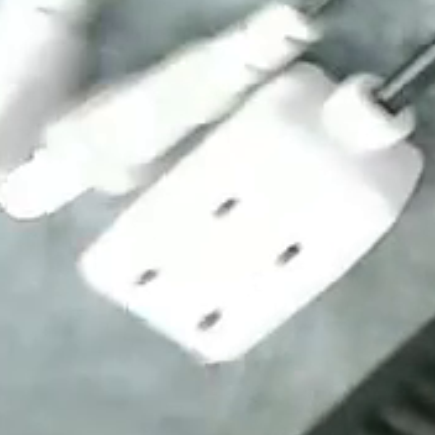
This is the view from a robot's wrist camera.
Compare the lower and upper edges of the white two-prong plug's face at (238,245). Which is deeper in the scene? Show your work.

Normal (right, down, forward): [-0.40, 0.58, -0.71]
Result: The lower edge

